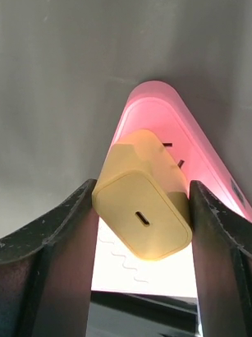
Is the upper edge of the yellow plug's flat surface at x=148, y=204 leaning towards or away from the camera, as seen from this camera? Towards the camera
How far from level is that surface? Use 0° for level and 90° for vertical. 15 degrees
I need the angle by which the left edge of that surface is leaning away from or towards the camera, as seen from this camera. 2 degrees away from the camera
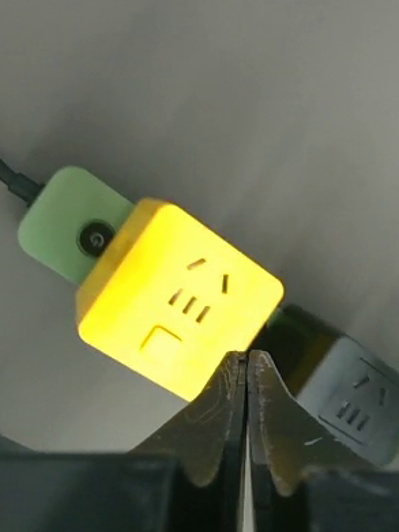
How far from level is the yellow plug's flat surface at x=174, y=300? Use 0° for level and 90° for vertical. 3 degrees
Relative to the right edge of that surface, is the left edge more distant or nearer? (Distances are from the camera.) Nearer
